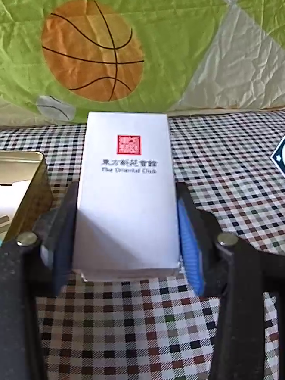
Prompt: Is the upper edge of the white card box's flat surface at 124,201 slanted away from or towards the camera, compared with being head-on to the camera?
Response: away

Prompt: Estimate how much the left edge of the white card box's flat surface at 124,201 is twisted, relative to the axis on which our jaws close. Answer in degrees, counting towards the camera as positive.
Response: 2

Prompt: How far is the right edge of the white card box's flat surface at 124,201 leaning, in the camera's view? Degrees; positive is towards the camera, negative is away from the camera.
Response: -2

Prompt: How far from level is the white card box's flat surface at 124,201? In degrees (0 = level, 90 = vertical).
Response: 29°

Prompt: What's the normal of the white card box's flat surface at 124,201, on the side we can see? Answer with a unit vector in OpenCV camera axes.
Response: (0.09, -0.39, -0.92)

